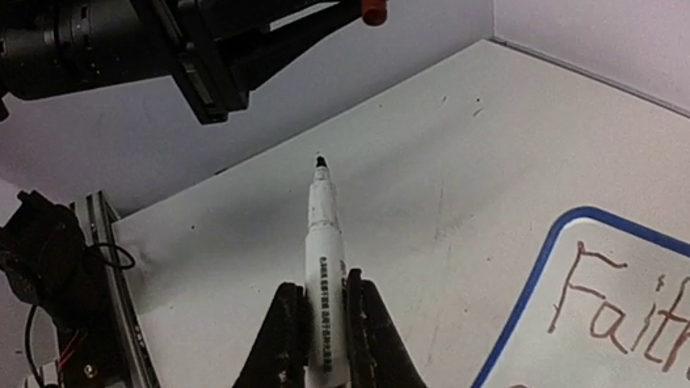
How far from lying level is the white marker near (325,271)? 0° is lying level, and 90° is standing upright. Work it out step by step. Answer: Ends: lower (331,387); upper (319,156)
Axis, upper to lower (right, down, forward): (0.07, 0.61, -0.79)
Up: (-0.16, -0.72, -0.67)
Result: 5 degrees
